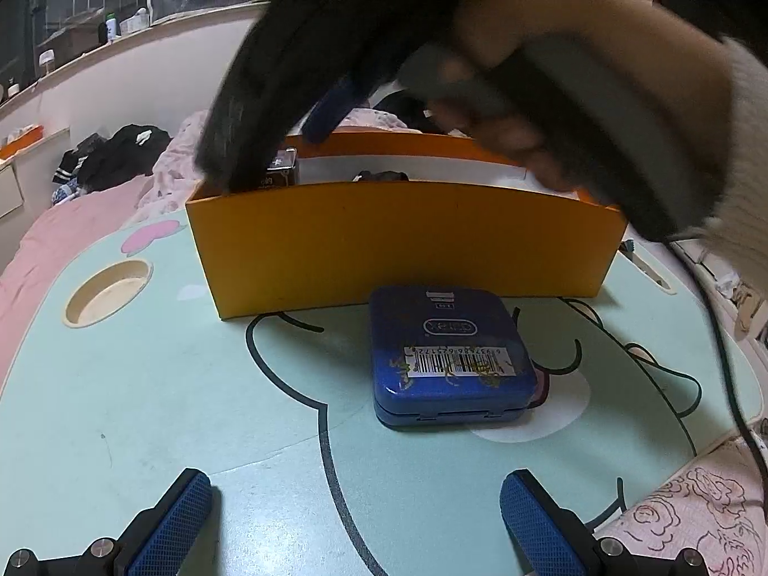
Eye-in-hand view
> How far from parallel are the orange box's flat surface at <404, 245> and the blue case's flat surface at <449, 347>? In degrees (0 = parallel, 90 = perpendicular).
89°.
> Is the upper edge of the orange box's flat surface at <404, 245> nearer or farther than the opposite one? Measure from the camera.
Nearer.
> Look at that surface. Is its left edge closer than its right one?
Yes.
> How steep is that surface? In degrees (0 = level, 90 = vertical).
89°.
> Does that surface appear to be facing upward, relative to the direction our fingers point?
No.
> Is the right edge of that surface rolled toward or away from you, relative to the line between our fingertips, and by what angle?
Away from me by 7°.
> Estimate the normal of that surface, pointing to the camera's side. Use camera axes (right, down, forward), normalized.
(0.19, 0.60, -0.77)
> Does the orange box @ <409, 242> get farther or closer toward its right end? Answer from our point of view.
Farther.
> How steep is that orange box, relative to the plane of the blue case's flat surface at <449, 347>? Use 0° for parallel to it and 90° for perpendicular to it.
2°.
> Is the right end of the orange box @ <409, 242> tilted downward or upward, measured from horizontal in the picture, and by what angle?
Upward by 1°.
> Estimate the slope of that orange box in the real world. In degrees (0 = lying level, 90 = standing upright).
1°.
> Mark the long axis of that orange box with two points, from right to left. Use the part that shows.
<625, 256> and <192, 265>
